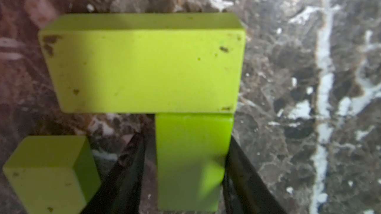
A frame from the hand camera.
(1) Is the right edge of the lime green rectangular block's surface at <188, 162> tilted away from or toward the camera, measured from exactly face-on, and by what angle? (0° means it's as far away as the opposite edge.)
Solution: 2° away from the camera
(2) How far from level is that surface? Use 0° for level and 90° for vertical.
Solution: 1°
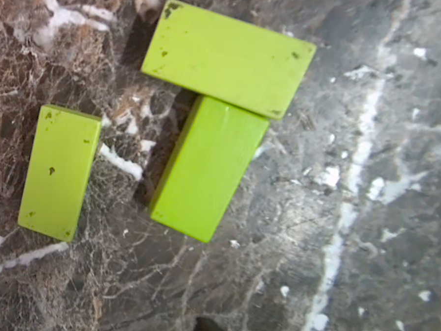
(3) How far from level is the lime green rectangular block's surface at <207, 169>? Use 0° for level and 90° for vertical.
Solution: 0°
